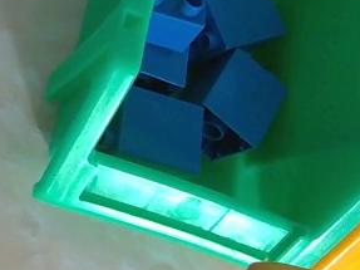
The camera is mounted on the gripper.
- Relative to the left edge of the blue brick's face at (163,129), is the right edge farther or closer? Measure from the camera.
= Farther.
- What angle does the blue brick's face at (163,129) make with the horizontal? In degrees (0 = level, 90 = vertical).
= 4 degrees.
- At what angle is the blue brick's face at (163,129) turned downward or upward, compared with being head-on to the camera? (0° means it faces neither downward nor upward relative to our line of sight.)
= Up by 16 degrees.
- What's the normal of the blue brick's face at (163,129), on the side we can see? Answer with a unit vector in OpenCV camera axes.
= [0.51, -0.24, -0.83]
